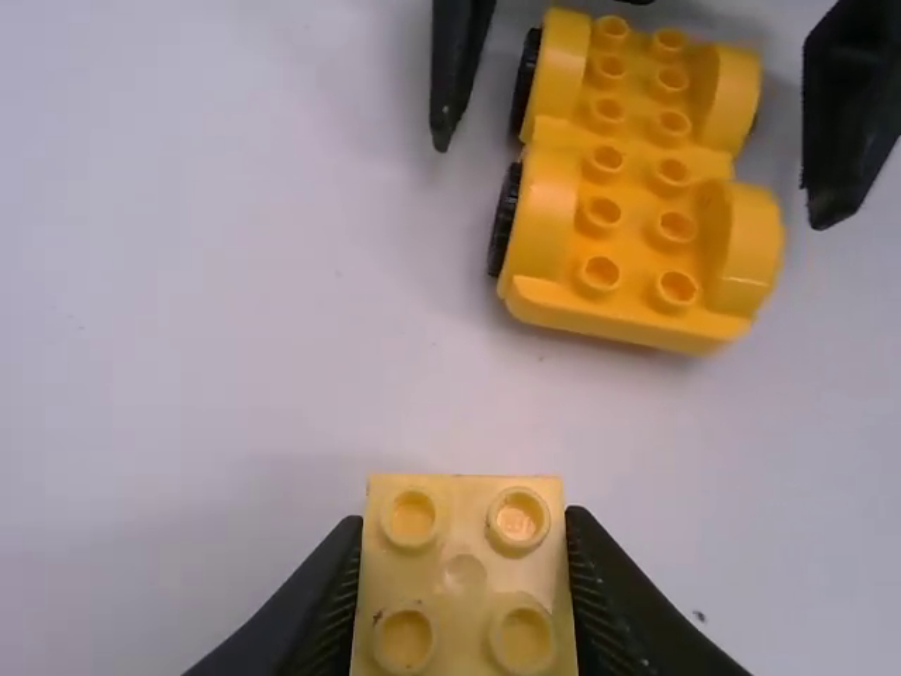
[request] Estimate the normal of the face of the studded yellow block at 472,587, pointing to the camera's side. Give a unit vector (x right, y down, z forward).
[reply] x=0.02, y=-0.44, z=-0.90
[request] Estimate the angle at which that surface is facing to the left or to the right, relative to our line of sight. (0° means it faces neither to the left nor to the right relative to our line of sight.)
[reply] To the right by 3°.
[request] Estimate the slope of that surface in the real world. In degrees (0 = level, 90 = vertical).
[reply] 4°.
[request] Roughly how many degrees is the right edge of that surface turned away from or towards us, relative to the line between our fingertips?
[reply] Away from us by 3°.
